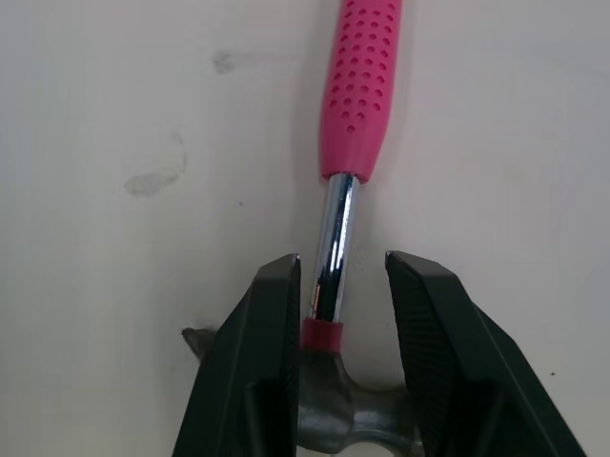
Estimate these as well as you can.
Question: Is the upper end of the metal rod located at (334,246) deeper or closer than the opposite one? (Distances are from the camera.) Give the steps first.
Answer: Ends: upper (345,173); lower (322,320)
Axis, lower to upper (right, down, forward): [0.18, -0.88, 0.44]
Result: Deeper.

